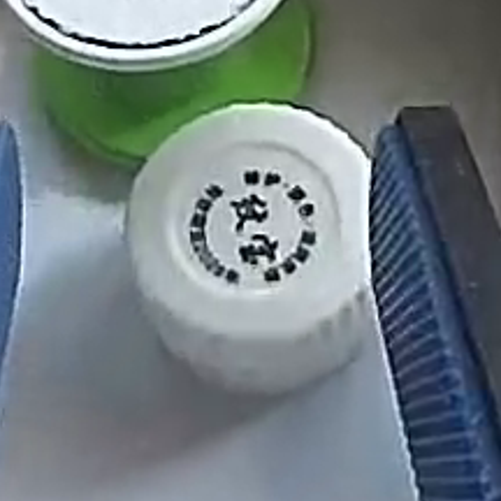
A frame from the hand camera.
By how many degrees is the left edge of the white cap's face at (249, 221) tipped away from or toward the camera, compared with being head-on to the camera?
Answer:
away by 4 deg
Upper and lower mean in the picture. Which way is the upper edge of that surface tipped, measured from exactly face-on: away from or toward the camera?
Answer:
away
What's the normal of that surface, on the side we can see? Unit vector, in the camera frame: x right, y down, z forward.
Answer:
x=-0.07, y=-0.33, z=-0.94
